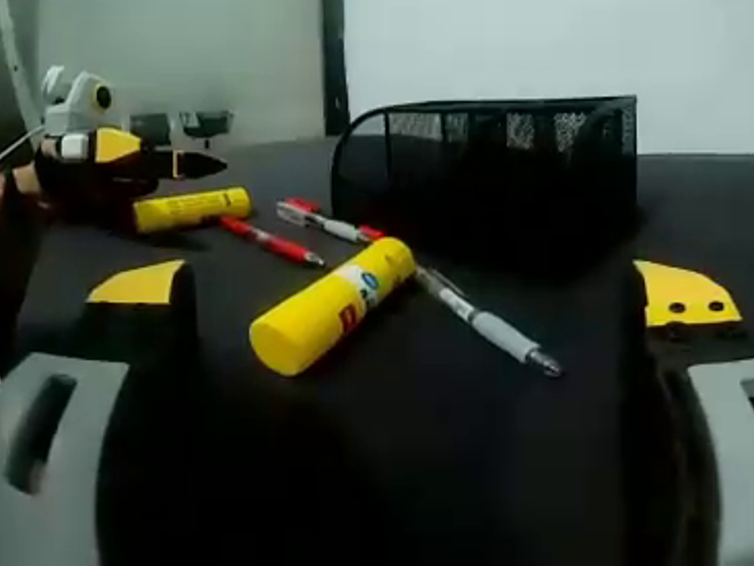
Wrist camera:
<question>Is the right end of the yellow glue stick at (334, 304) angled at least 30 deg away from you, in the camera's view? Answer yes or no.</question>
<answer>Yes</answer>
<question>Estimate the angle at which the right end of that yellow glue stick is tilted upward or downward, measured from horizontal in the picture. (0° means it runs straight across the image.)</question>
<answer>38 deg upward</answer>
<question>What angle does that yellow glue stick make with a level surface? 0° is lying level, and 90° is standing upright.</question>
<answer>2 deg</answer>
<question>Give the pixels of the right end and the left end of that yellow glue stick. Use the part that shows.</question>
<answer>(405, 246) and (260, 359)</answer>
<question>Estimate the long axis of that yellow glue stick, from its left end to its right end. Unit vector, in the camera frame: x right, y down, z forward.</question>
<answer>(0.49, -0.44, 0.75)</answer>
